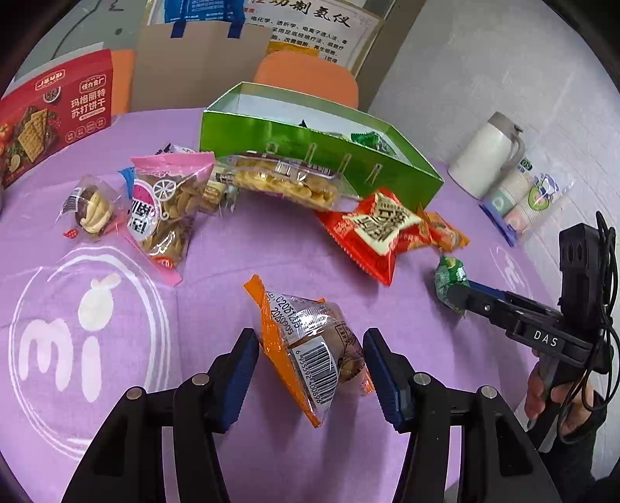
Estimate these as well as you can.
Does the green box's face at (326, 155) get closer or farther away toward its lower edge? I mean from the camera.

farther away

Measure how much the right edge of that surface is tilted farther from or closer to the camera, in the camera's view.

7° farther

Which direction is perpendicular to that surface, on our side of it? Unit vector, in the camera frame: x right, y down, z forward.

[0.06, 0.76, -0.65]

